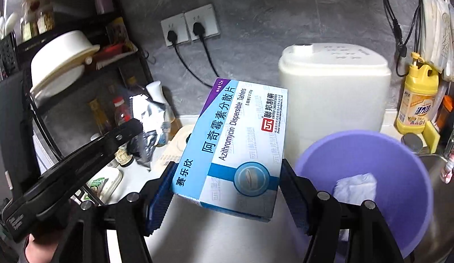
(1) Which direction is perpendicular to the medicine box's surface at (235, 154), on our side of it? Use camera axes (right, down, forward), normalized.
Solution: [-0.05, -0.51, -0.86]
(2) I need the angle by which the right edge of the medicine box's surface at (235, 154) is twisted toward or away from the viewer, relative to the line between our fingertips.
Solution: Toward the viewer by 3 degrees
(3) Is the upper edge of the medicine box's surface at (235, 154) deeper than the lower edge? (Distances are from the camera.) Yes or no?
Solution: Yes
